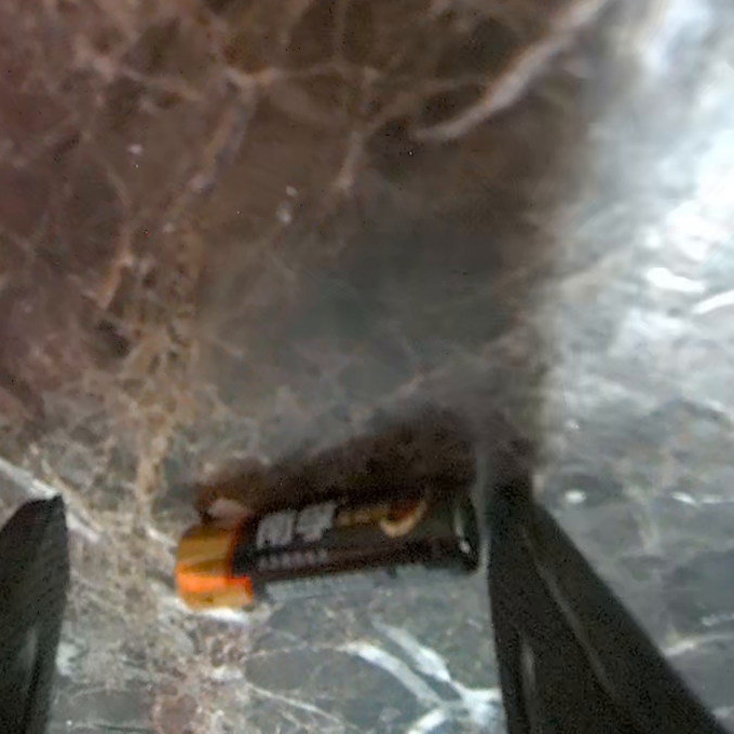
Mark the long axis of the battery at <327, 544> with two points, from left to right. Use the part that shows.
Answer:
<176, 575> and <476, 512>
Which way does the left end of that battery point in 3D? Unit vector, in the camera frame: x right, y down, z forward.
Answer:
(-0.90, 0.26, 0.35)
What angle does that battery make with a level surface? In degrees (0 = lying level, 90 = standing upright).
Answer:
4 degrees
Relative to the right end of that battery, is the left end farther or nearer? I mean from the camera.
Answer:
farther
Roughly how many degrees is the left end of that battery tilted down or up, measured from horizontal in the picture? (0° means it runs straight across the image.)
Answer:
down by 12 degrees
